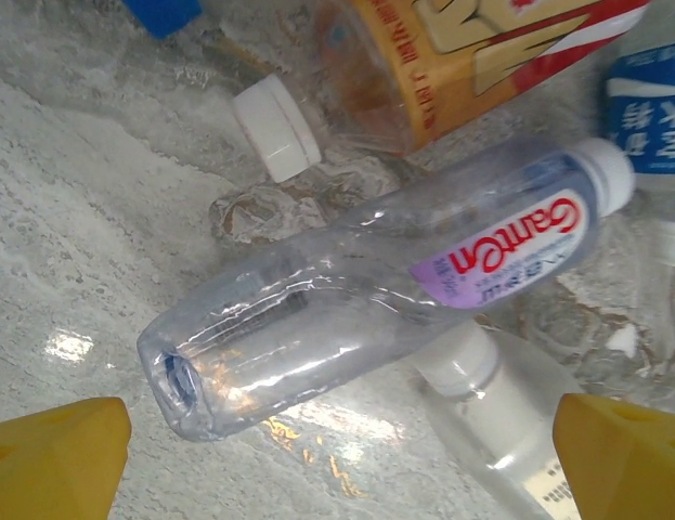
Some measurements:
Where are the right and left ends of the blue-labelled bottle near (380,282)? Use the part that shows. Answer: (626,157) and (155,395)
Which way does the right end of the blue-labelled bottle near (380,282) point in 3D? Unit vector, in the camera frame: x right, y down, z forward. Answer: x=0.89, y=-0.45, z=0.06
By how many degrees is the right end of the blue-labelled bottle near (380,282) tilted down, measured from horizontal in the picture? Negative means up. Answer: -27
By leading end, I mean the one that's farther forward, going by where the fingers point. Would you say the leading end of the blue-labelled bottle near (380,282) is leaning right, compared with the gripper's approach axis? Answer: Yes
